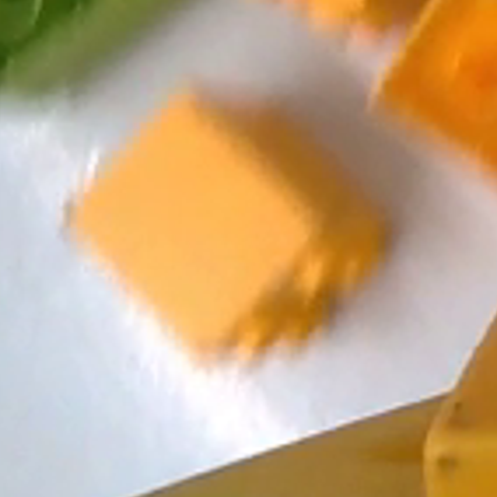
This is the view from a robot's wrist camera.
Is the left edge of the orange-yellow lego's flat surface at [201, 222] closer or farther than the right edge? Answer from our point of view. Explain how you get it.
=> Normal (right, down, forward): (-0.44, 0.02, -0.90)
Result: Farther.
